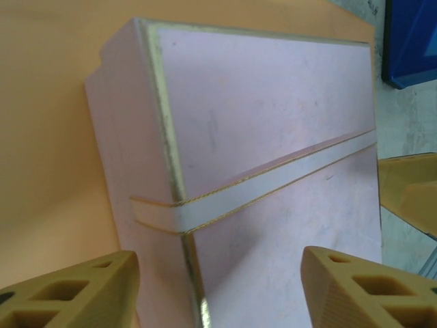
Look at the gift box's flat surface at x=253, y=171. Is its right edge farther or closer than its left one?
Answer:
Farther.
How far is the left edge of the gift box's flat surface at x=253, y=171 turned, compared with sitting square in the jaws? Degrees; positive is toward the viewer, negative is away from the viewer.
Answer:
39
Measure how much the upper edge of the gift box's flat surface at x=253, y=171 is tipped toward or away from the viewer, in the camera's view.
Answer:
Toward by 4 deg.
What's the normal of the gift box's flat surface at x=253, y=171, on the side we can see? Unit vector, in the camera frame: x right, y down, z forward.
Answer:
[0.64, 0.03, -0.77]
